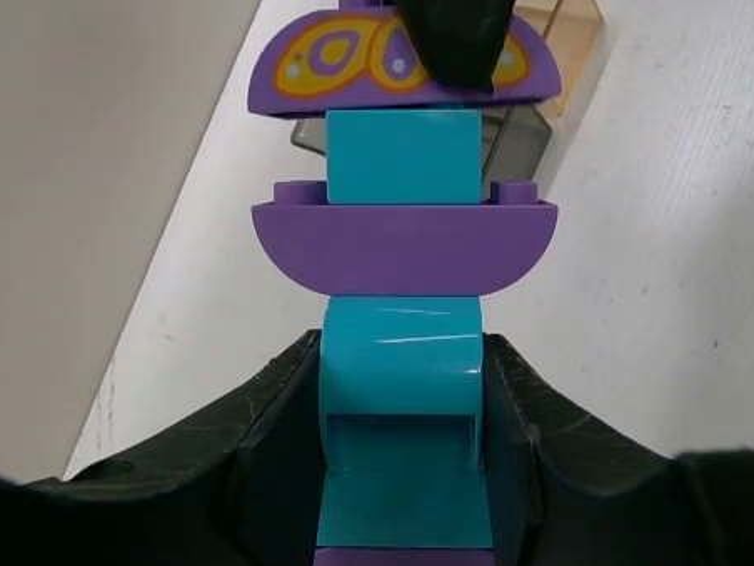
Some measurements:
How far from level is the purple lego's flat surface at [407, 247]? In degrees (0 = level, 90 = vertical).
37 degrees.
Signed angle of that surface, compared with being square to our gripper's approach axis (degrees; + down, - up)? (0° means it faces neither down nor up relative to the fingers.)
-39
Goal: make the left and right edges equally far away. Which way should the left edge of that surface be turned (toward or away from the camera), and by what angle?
Turn it 4 degrees toward the camera.
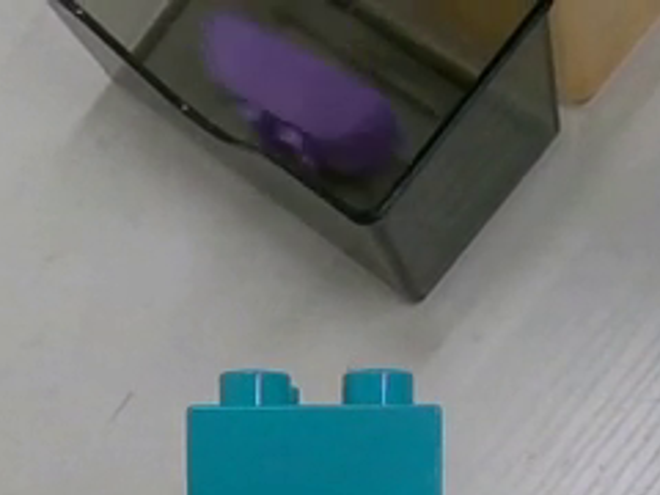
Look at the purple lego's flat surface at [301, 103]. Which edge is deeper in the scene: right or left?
Left.
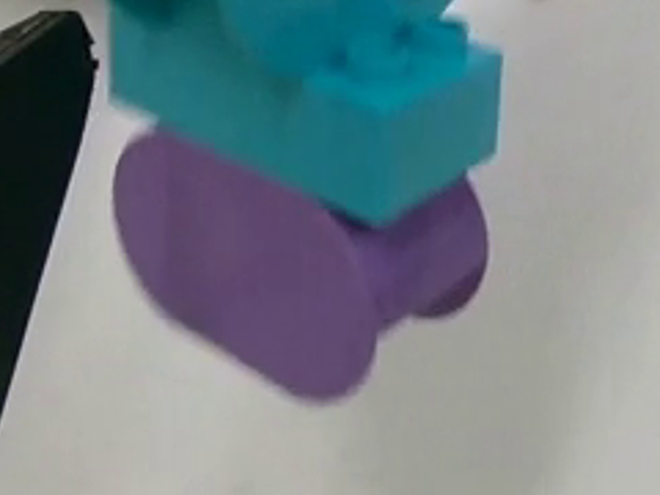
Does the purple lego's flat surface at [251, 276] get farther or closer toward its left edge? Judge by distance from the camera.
Farther.
